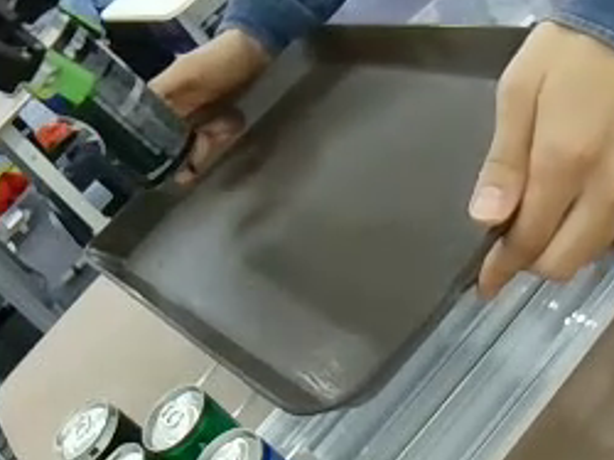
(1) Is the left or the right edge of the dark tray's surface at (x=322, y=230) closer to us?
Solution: The right edge.
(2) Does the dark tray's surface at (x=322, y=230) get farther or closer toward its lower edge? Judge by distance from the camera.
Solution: Closer.
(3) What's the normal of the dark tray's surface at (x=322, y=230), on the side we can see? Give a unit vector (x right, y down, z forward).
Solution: [-0.56, -0.67, -0.49]
